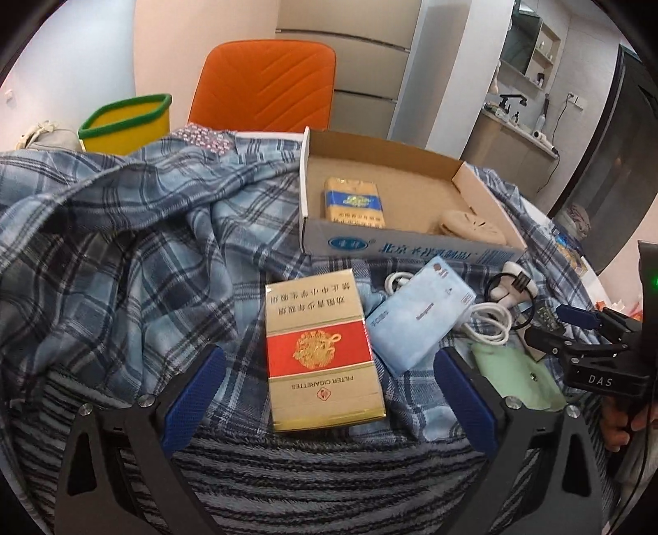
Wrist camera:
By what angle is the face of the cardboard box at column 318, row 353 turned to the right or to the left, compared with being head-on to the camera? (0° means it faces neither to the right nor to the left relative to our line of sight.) Left by 8°.
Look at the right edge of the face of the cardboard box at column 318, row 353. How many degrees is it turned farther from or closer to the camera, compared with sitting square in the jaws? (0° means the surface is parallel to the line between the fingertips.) Closer by 7°.
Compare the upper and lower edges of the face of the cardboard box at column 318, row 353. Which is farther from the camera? Upper.
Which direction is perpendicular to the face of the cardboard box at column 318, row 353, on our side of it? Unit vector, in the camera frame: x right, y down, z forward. (-0.10, -0.57, -0.81)
